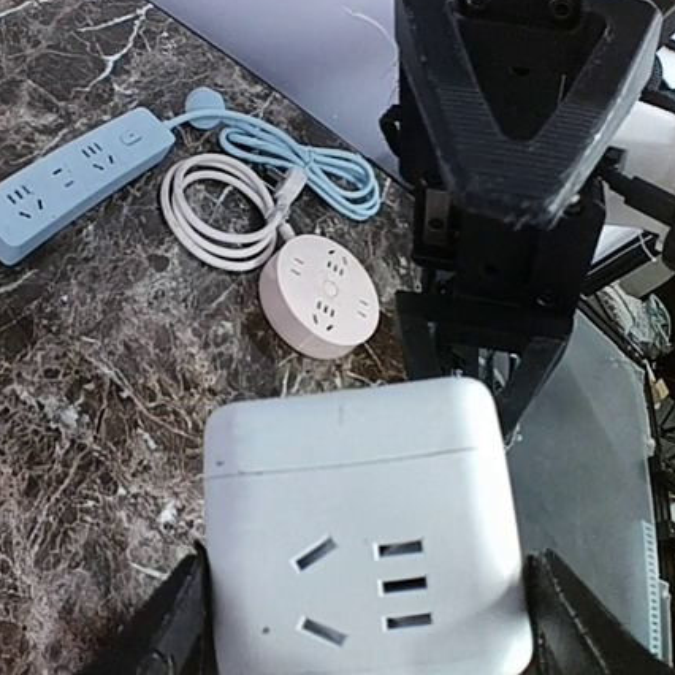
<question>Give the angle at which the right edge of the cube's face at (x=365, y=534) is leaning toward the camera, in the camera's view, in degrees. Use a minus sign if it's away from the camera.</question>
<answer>3</answer>
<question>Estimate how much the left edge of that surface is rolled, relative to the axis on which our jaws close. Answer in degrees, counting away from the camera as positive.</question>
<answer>2</answer>
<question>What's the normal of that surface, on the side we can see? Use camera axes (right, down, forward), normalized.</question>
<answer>(-0.10, -0.36, -0.93)</answer>
